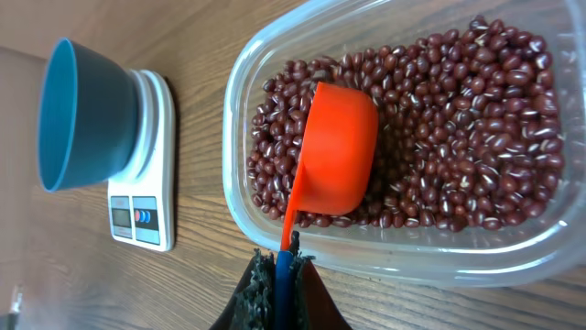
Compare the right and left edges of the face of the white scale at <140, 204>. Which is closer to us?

the right edge

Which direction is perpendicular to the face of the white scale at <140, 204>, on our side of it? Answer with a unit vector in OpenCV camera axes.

(-0.63, 0.03, -0.78)

